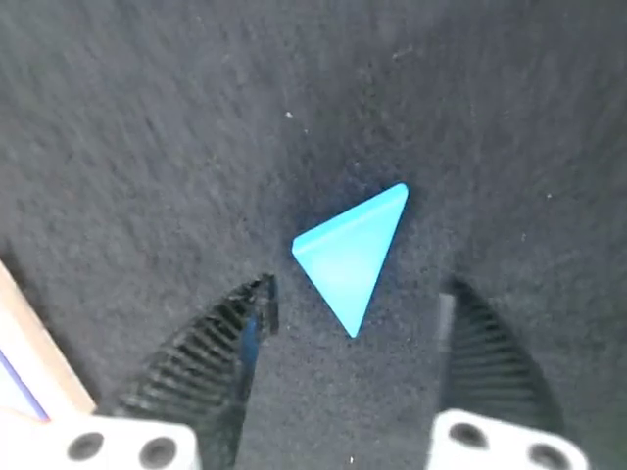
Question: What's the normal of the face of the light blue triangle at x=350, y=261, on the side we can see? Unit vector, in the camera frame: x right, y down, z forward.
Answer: (-0.07, 0.39, -0.92)

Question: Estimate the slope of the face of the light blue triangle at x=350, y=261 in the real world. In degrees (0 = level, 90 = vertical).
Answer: 3 degrees

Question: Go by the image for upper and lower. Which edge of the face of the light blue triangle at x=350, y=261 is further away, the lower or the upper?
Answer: the lower edge

